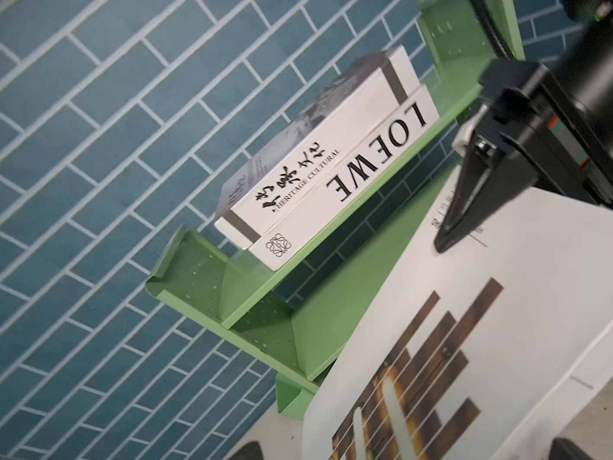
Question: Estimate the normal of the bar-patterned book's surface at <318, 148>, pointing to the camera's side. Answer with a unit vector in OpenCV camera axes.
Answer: [0.13, 0.34, -0.93]

